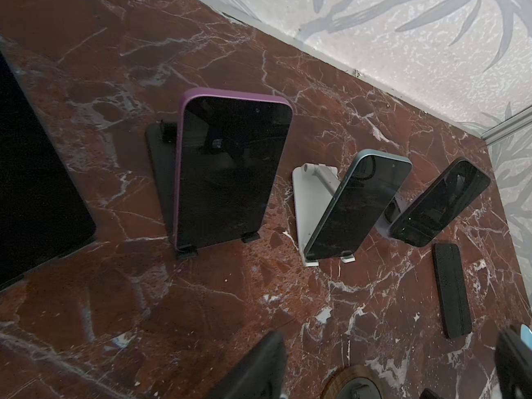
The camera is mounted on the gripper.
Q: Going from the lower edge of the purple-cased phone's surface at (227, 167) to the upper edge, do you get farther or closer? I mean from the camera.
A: Closer.
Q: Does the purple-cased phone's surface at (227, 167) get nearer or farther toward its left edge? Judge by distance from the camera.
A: Nearer.
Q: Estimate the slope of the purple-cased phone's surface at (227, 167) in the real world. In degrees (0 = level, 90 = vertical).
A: 65°.
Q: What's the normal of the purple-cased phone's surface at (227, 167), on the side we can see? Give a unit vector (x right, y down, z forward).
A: (0.36, 0.71, -0.60)
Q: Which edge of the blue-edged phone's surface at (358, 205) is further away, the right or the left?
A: The right edge.
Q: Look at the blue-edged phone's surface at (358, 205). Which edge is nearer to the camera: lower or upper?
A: The upper edge.
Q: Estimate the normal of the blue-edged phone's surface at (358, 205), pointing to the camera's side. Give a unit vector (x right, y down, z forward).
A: (0.19, 0.70, -0.69)
